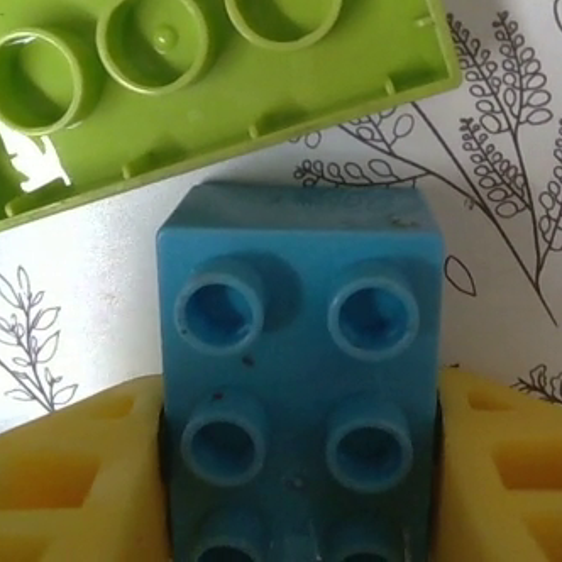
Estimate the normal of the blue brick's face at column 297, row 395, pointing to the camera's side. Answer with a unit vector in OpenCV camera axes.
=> (-0.07, 0.36, -0.93)
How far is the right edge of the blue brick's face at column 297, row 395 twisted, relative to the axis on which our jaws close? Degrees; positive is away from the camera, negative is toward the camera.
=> -4
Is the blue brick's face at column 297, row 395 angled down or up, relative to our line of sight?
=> down
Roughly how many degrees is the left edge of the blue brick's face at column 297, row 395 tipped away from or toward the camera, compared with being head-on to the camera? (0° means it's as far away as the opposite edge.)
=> 3 deg away
